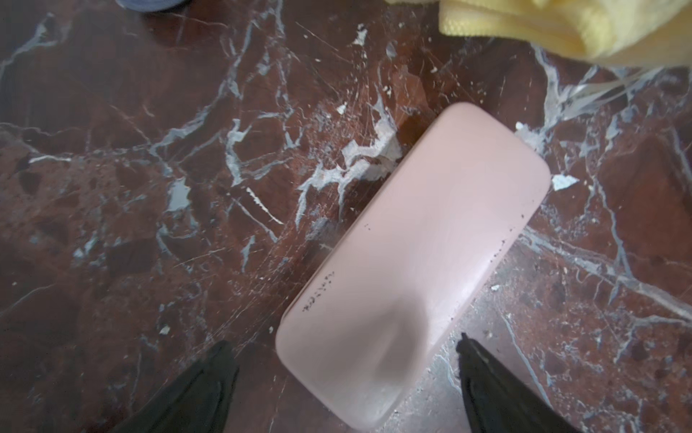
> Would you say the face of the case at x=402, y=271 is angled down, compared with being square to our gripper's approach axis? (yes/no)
No
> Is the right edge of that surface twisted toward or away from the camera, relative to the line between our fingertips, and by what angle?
3 degrees toward
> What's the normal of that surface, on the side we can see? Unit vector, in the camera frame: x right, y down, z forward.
(-0.04, -0.08, -1.00)
